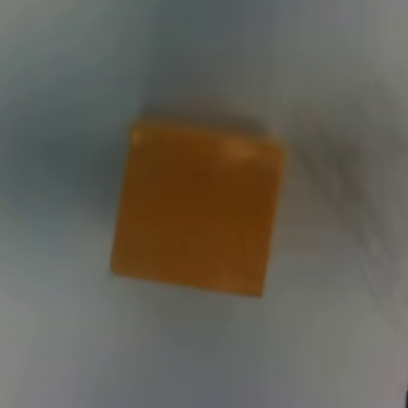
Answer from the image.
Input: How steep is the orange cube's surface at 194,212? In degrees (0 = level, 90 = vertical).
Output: 3 degrees
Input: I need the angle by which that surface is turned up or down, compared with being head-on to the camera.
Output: down by 14 degrees
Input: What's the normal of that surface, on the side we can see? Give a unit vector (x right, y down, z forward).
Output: (0.00, 0.22, -0.97)
